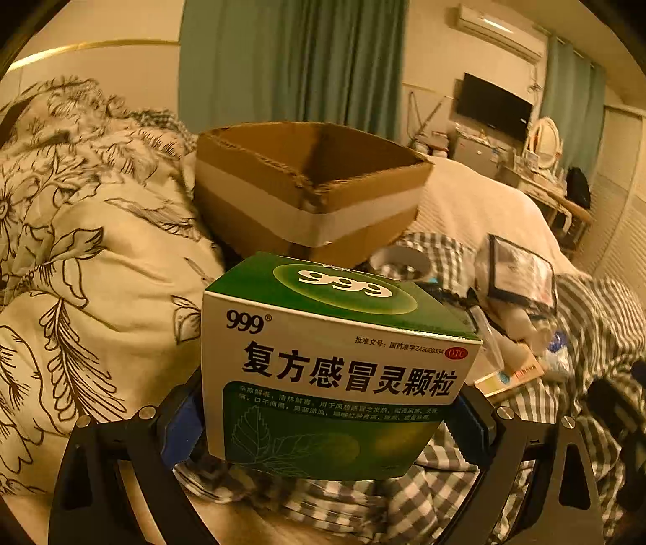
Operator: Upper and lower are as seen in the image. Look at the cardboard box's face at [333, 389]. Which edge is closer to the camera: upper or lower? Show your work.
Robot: Normal (right, down, forward): (0.02, 0.20, -0.98)
Result: The upper edge.
